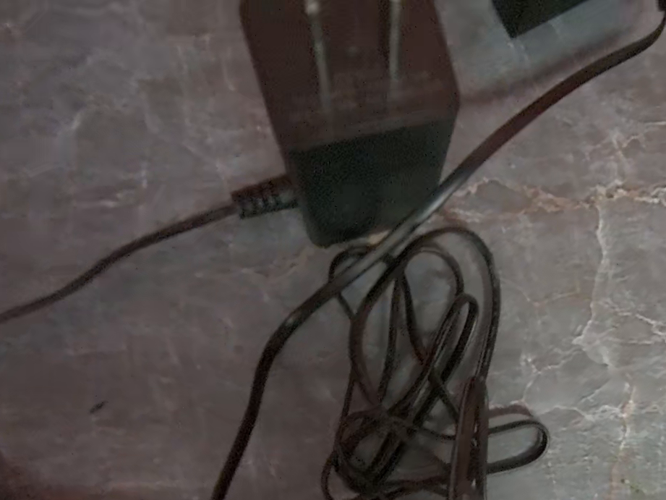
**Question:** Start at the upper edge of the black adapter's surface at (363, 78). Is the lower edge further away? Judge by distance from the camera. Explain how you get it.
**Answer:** Normal (right, down, forward): x=-0.04, y=-0.18, z=-0.98
Result: Nope

